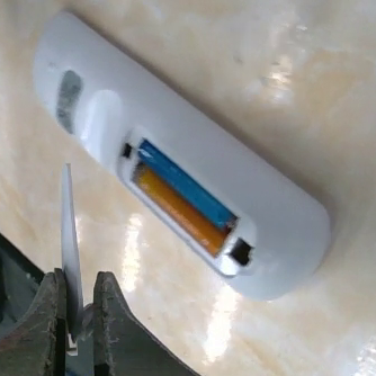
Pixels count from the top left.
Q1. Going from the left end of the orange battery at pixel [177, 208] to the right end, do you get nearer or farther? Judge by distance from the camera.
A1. nearer

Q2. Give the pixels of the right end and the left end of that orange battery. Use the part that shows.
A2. [222, 248] and [134, 170]

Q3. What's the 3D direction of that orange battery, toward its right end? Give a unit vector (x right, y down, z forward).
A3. [0.70, 0.61, -0.38]

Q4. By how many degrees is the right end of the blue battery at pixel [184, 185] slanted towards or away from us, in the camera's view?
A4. towards us by 22°

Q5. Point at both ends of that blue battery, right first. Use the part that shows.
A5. [230, 226] and [138, 145]

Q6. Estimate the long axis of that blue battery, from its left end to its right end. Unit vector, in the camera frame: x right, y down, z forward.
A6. [0.70, 0.62, -0.36]

